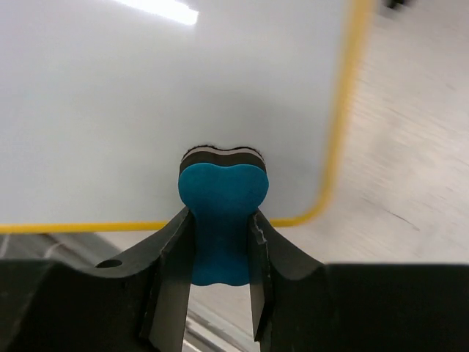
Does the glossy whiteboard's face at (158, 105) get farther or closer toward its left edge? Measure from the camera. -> farther
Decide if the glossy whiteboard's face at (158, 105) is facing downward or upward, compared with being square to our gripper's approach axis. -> upward
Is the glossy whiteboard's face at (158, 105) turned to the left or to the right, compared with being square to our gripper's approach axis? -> to the left
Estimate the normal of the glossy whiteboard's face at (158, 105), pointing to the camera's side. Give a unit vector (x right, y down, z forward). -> (-0.25, 0.14, -0.96)
